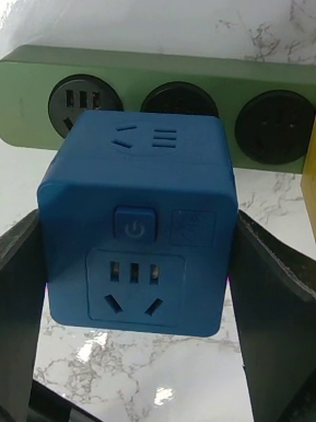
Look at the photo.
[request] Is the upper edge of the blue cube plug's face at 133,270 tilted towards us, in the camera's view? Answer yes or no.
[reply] Yes.
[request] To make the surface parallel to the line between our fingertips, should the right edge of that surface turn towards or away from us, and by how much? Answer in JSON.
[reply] {"turn": "away", "degrees": 5}
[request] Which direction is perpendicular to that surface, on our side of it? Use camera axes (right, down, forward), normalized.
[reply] x=-0.06, y=0.51, z=-0.86
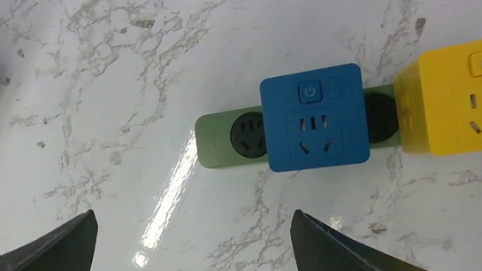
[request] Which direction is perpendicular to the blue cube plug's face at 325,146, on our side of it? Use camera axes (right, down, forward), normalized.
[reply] x=-0.15, y=-0.07, z=-0.99
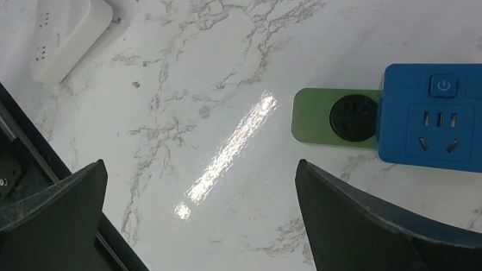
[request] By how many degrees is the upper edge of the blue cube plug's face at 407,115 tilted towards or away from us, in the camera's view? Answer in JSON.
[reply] {"direction": "away", "degrees": 6}
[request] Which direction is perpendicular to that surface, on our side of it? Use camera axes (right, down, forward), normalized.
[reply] x=-0.30, y=-0.05, z=-0.95
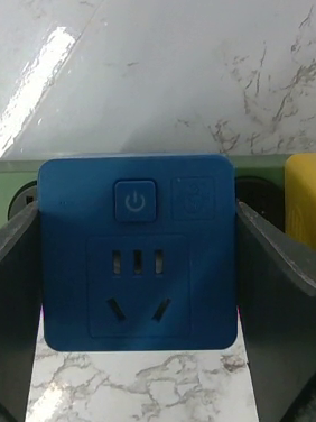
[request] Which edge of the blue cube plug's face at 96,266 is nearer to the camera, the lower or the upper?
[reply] The upper edge.
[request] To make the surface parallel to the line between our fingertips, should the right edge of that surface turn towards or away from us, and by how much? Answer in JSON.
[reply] {"turn": "away", "degrees": 3}
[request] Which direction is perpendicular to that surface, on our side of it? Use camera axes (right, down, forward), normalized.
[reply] x=-0.02, y=0.20, z=-0.98
